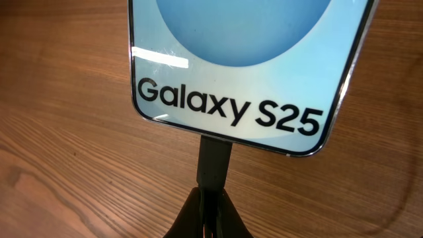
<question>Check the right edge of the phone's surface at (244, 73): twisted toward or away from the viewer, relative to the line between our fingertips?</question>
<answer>Toward</answer>
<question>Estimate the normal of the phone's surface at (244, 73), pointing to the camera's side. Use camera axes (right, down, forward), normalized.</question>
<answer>x=-0.26, y=0.28, z=-0.92</answer>
